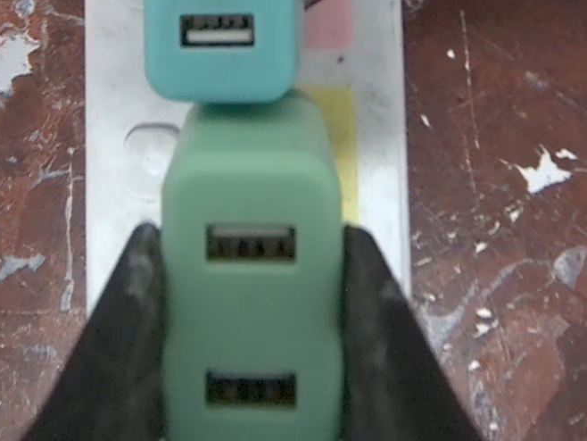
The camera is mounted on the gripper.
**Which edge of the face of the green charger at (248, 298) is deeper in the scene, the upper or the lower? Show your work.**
Normal (right, down, forward): [0.03, 0.35, -0.93]
Result: The lower edge.

